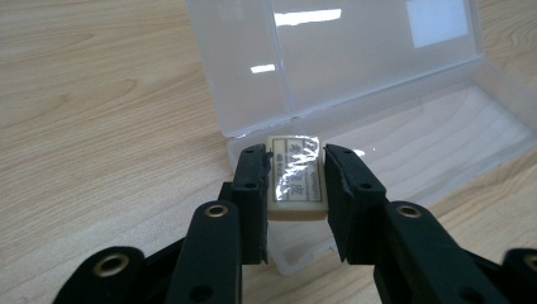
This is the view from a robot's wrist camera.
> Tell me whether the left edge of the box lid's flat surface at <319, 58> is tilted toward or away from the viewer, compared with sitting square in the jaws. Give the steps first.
Normal (right, down, forward): (0.38, 0.18, -0.91)
Line between the fingertips: (1.00, 0.00, 0.00)
Result: Toward.
